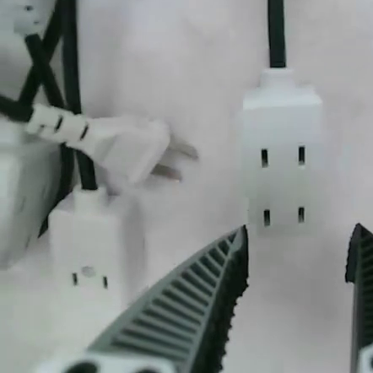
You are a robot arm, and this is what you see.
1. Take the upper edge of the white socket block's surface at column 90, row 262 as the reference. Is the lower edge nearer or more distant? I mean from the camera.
more distant
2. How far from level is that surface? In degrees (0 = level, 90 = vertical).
2°
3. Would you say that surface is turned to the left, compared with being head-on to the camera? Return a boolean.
true
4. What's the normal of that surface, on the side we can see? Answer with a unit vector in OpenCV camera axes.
[-0.23, 0.49, -0.84]
